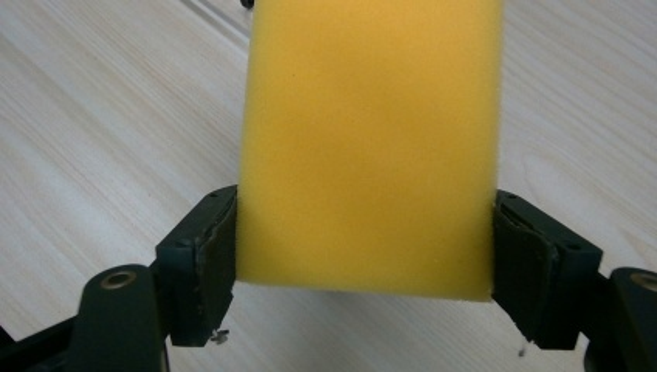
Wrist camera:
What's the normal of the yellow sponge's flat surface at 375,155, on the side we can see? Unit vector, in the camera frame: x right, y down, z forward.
x=-0.05, y=-0.03, z=-1.00
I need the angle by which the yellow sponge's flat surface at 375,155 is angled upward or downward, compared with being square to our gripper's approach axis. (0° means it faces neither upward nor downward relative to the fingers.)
20 degrees up
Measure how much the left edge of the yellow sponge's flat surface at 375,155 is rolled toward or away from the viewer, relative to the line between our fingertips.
3 degrees away
